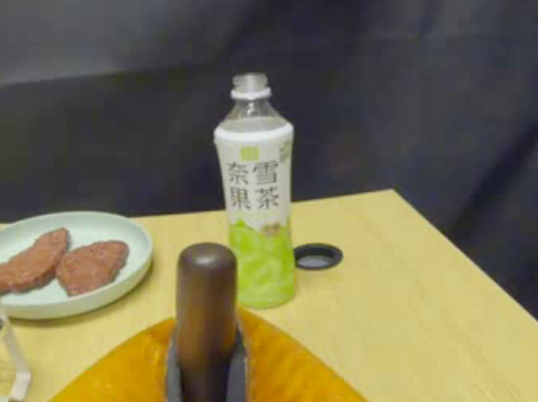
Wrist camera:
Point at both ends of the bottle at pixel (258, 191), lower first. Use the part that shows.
(269, 308) and (244, 73)
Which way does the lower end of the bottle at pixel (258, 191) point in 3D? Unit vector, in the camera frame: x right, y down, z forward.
[0.08, 0.93, 0.36]
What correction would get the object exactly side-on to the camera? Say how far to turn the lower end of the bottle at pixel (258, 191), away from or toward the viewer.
Turn it toward the viewer by 22°.
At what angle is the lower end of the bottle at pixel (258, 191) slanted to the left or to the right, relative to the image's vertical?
Right by 6°.
